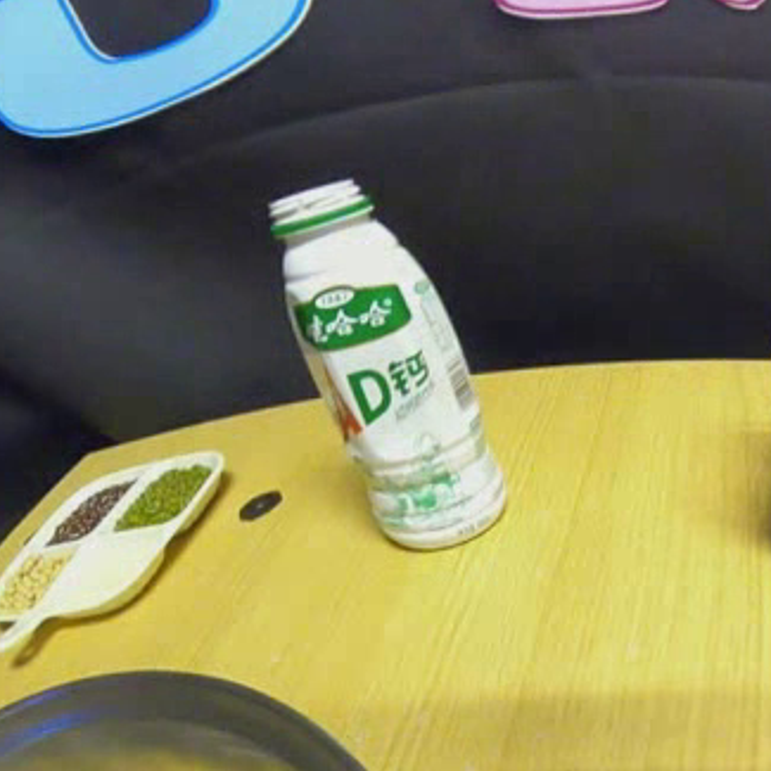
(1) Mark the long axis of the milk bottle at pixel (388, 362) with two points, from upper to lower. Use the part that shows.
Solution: (319, 186) and (456, 545)
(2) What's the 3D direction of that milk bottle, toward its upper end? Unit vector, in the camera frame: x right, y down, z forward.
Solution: (-0.30, -0.93, -0.22)
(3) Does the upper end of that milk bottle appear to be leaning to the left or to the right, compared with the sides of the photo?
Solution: Left
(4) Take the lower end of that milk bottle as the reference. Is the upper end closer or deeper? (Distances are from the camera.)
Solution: Closer
